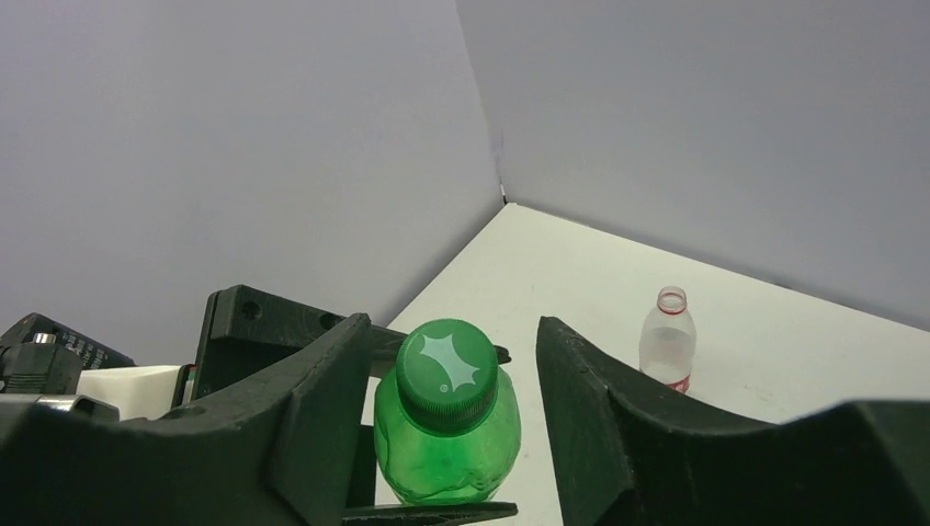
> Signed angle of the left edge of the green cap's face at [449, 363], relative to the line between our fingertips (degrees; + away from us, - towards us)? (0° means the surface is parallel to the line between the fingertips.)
-1
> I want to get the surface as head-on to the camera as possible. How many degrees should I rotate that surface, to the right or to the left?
0°
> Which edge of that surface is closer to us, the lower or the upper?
The lower edge
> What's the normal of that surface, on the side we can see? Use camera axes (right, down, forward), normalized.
x=0.02, y=-0.43, z=-0.90
